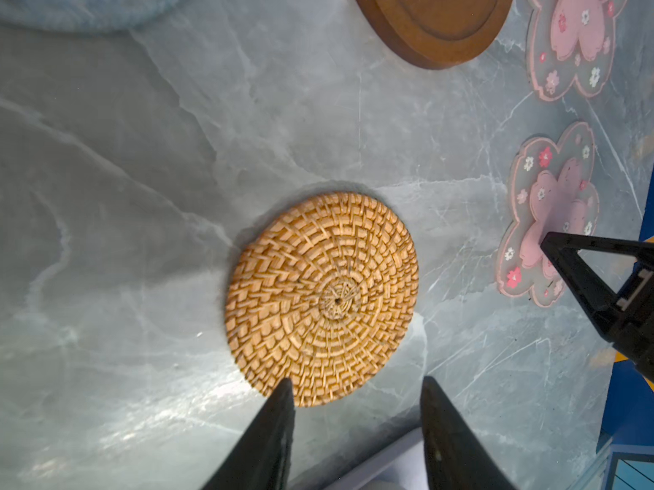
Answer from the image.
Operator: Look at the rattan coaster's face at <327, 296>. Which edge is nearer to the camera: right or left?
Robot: left
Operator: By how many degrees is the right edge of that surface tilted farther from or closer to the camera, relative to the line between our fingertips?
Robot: farther by 30°
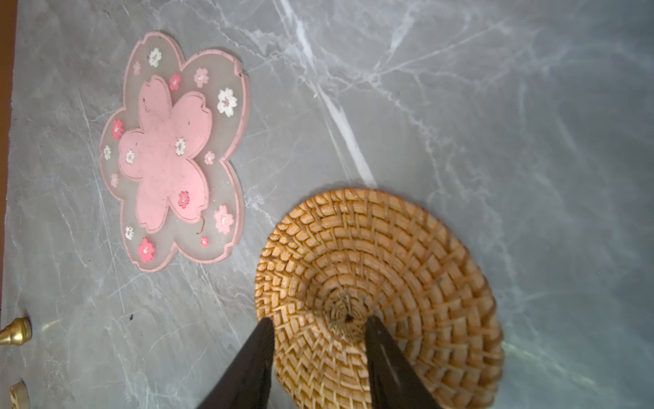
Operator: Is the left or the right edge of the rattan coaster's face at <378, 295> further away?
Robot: left
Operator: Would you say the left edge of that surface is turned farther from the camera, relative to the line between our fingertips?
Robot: yes
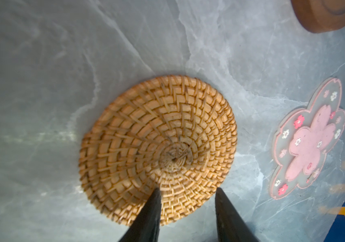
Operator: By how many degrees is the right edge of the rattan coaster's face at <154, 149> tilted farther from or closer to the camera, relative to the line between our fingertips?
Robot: farther by 23°
